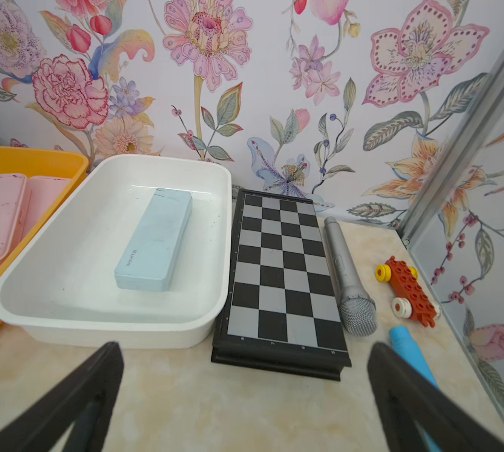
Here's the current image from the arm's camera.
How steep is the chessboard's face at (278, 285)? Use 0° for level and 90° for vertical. 1 degree.
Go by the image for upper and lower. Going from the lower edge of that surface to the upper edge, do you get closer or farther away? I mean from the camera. Farther away.
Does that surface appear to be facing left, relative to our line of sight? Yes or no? No.
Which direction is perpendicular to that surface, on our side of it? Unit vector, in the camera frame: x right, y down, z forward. [0.12, -0.78, -0.62]
